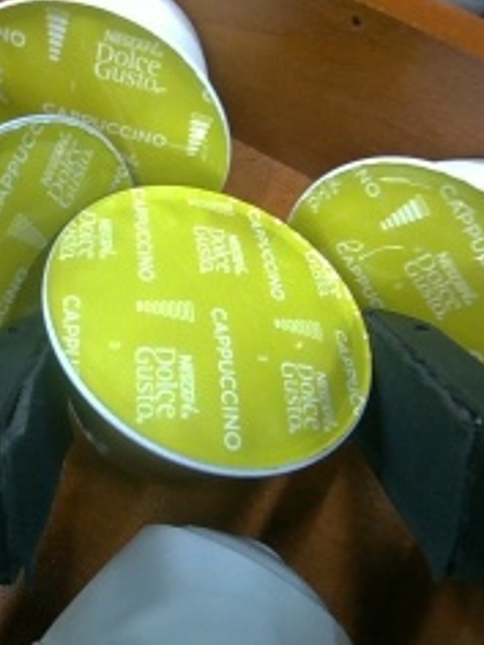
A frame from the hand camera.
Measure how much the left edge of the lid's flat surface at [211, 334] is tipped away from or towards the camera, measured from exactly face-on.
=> 21° towards the camera
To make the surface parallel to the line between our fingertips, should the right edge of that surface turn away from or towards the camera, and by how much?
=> turn it 14° towards the camera
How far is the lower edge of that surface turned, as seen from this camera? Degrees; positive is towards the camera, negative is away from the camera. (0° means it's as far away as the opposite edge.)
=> 31
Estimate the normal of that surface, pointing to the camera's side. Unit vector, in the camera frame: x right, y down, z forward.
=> x=0.35, y=-0.50, z=-0.79
